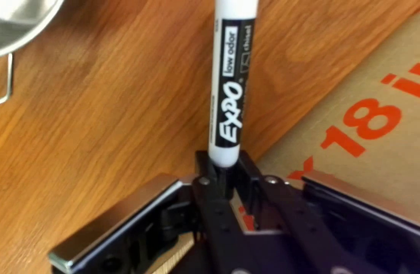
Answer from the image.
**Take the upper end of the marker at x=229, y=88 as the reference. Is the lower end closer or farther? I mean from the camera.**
farther

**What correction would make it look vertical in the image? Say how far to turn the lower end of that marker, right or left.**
turn it 4° right

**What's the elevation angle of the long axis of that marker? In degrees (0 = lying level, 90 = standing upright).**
7°

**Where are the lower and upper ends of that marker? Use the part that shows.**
x=223, y=167 and x=235, y=0

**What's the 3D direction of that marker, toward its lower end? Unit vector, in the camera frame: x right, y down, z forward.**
x=-0.03, y=0.83, z=0.55

